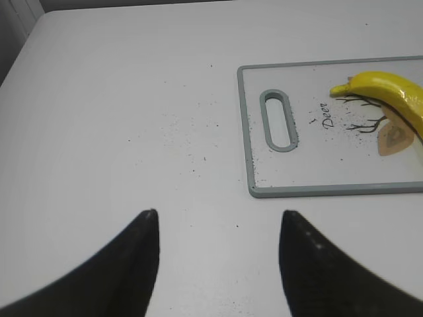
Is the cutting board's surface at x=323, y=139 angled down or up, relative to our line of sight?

up

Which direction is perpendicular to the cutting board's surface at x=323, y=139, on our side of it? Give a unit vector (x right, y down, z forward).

[-0.06, -0.58, -0.81]

